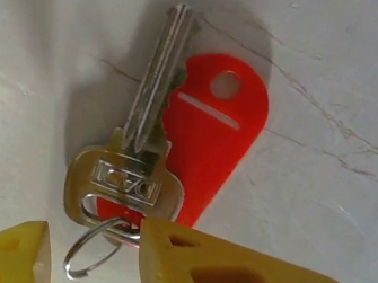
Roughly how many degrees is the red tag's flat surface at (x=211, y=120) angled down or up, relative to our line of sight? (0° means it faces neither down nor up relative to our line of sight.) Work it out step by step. Normal (right, down, forward): (0.10, 0.35, -0.93)
Result: 18 degrees down
